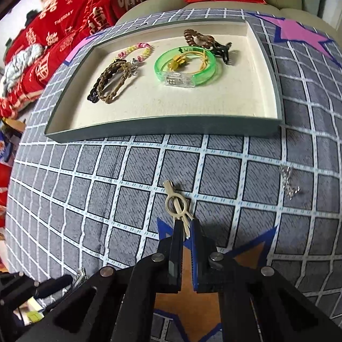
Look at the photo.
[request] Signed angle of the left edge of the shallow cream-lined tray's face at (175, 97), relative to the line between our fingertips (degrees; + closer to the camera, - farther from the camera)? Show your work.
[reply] Normal (right, down, forward): [-0.26, -0.26, -0.93]
Line between the fingertips: [1.00, 0.00, -0.08]
Result: -10
